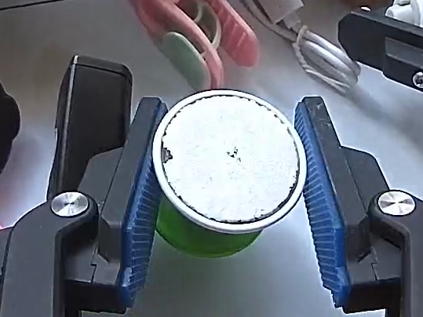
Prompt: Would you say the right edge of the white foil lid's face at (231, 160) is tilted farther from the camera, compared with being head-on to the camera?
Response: Yes.

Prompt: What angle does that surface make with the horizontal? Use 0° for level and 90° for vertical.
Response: 6 degrees.

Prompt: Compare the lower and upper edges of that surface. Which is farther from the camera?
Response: The upper edge.

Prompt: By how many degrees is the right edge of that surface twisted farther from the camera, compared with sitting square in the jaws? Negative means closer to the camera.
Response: 9

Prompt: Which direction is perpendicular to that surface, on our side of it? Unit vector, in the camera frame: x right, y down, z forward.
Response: (0.14, -0.38, -0.91)

